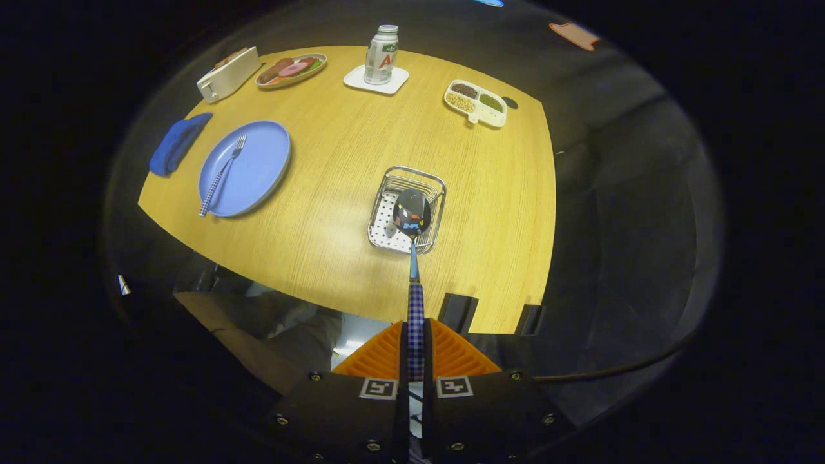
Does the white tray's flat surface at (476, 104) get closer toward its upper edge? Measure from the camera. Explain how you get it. Normal (right, down, forward): [0.19, -0.13, -0.97]
Result: no
